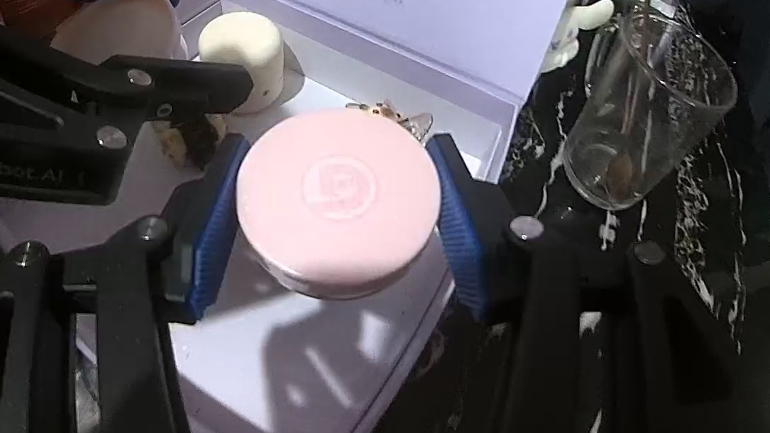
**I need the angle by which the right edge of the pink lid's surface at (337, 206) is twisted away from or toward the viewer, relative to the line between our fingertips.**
toward the viewer by 1°

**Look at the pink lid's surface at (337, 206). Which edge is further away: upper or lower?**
the upper edge

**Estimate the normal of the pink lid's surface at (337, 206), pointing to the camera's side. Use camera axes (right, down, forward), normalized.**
(0.08, -0.36, -0.93)

